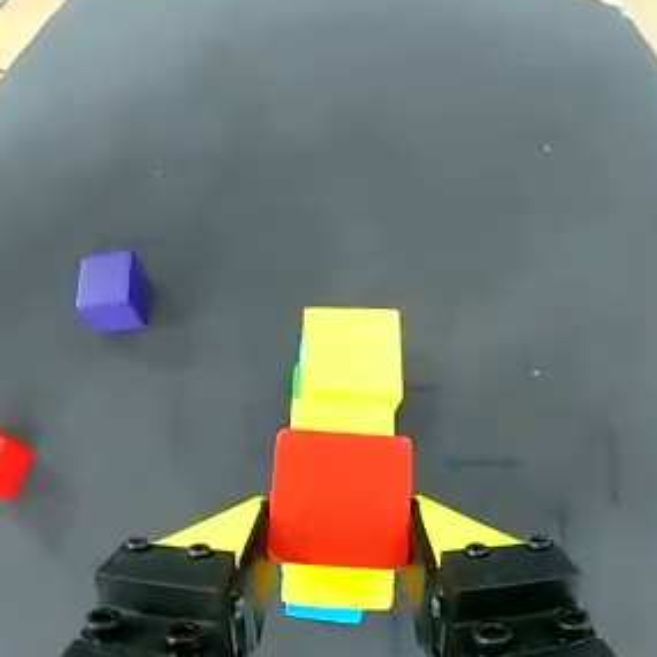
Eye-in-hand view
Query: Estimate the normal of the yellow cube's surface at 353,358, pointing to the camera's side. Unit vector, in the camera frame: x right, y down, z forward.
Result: x=0.00, y=-0.41, z=-0.91
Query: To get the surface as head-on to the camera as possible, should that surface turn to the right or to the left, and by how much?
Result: Turn it 3 deg left
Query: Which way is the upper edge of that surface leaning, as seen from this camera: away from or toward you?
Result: Away
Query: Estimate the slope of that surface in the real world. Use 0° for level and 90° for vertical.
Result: 0 deg
